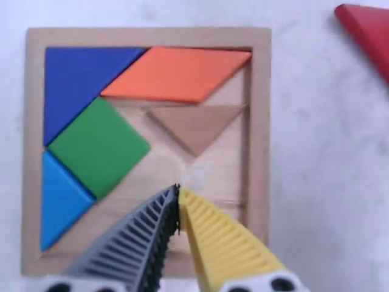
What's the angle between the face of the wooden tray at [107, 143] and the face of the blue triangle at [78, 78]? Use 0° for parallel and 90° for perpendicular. 7°
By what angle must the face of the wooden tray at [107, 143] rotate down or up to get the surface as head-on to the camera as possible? turn it 3° up
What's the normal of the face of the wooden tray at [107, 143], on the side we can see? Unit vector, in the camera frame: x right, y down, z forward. x=0.05, y=0.06, z=-1.00
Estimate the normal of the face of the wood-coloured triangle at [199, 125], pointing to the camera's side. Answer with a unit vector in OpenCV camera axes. x=0.11, y=0.09, z=-0.99
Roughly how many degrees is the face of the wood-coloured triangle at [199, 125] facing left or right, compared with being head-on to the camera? 7° right
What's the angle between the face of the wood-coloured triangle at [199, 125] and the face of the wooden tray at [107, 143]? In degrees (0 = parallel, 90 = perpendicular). 4°
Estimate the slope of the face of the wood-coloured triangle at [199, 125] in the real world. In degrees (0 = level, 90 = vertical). 10°
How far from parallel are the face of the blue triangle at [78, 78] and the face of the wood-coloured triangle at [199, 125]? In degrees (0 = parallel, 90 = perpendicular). 11°
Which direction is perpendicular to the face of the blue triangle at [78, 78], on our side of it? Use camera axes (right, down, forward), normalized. x=-0.03, y=-0.04, z=-1.00
